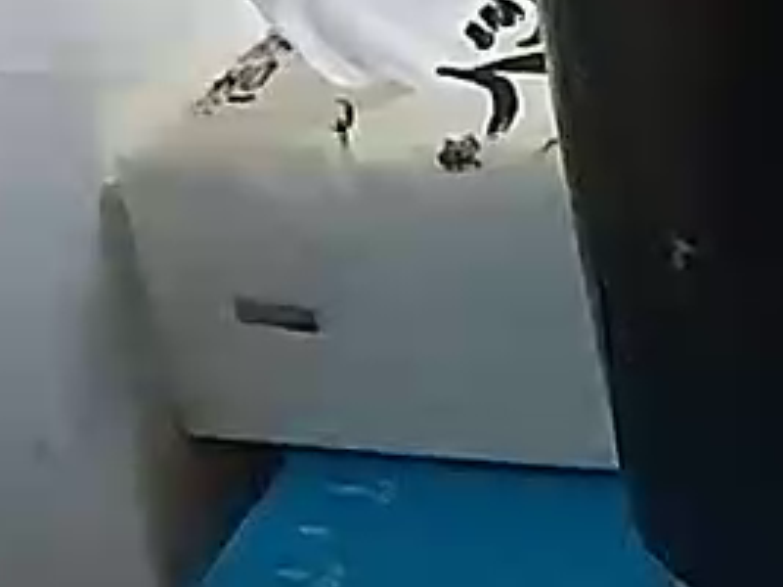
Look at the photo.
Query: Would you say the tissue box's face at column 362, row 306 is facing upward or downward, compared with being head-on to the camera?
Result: down
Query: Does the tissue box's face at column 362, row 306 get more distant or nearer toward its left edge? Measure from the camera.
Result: more distant
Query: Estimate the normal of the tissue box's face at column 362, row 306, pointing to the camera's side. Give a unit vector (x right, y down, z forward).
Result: (-0.47, 0.48, -0.74)
